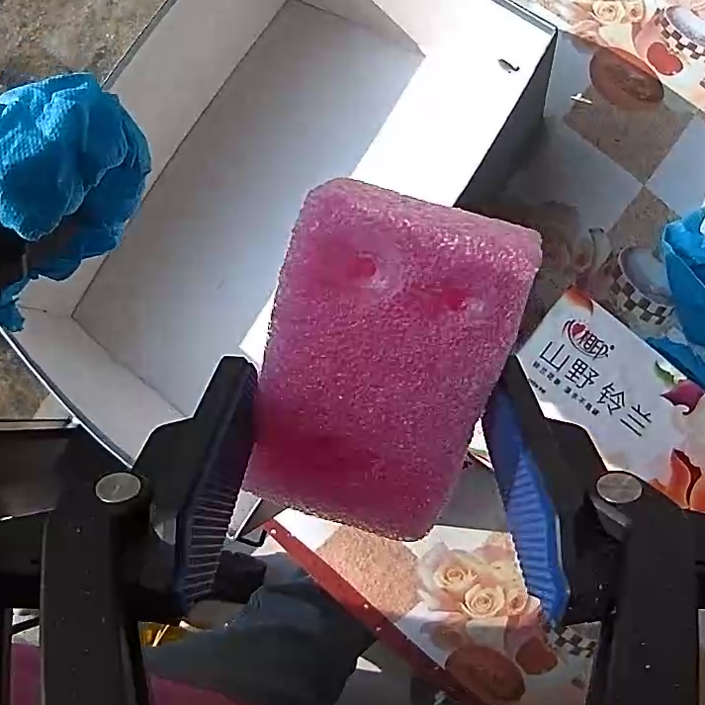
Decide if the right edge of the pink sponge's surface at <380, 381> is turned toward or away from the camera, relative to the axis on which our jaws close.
toward the camera
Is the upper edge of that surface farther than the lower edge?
no
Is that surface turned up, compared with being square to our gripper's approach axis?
yes
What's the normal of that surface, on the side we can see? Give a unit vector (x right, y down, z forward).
[-0.17, 0.31, -0.94]
